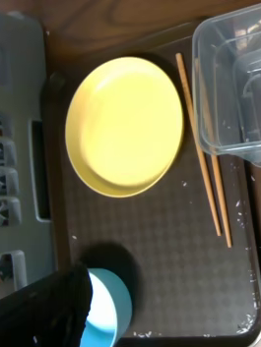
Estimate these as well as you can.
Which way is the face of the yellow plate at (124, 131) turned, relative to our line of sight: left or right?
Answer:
Left
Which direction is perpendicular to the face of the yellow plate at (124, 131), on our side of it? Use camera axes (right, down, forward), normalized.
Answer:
x=-0.60, y=-0.03, z=-0.80
